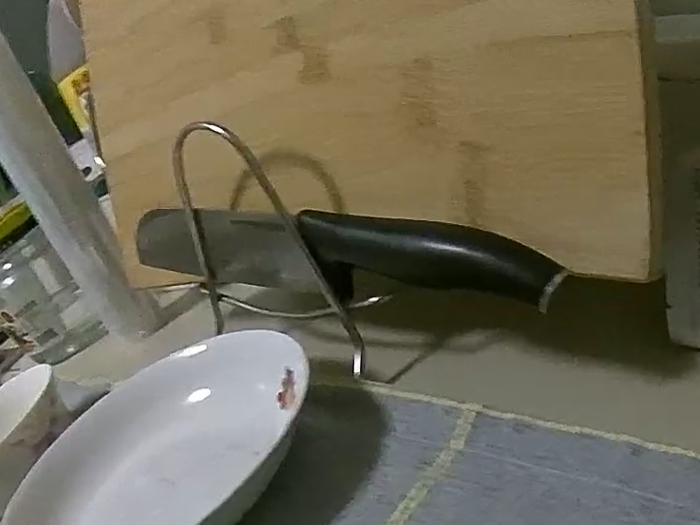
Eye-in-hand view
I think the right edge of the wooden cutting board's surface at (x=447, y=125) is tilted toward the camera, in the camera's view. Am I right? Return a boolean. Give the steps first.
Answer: Normal (right, down, forward): (-0.67, 0.19, -0.72)
Result: true
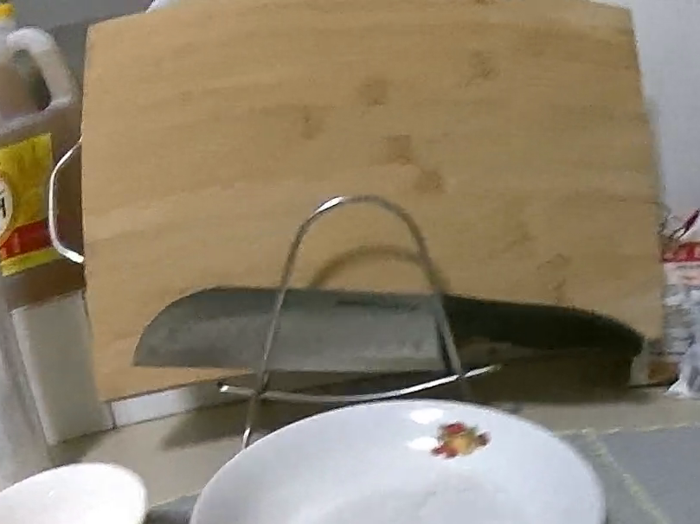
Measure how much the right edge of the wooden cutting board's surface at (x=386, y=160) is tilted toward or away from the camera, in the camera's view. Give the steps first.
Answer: Normal (right, down, forward): (0.08, -0.14, -0.99)
Result: away by 8 deg
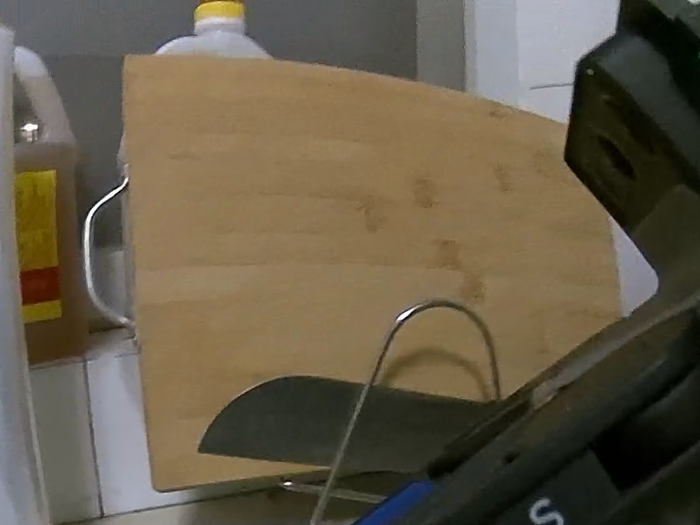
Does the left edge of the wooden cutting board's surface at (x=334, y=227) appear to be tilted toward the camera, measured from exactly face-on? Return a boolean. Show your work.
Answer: Normal (right, down, forward): (0.44, -0.24, -0.87)
Result: true
